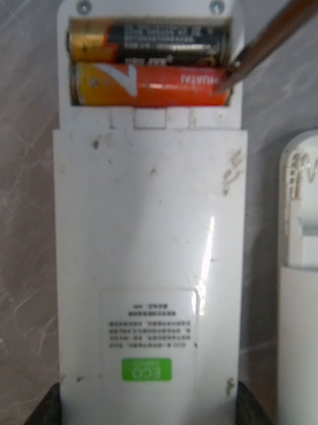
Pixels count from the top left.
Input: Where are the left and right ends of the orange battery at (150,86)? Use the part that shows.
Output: (70,83) and (229,90)
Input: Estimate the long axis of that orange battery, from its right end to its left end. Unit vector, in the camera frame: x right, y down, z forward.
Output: x=-1.00, y=-0.04, z=-0.02
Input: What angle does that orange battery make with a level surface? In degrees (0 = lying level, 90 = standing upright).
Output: 23 deg
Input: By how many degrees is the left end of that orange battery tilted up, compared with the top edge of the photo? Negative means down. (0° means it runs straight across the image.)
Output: 2
